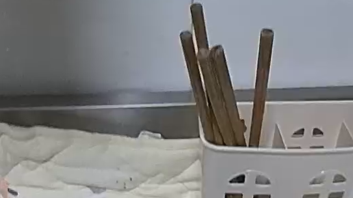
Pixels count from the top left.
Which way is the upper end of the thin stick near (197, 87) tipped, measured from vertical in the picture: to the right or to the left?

left

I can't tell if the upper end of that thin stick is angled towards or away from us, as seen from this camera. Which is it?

towards

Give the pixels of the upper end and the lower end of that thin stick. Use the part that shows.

(184, 31) and (211, 143)

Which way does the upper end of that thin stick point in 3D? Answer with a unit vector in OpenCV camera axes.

x=-0.20, y=-0.65, z=-0.73

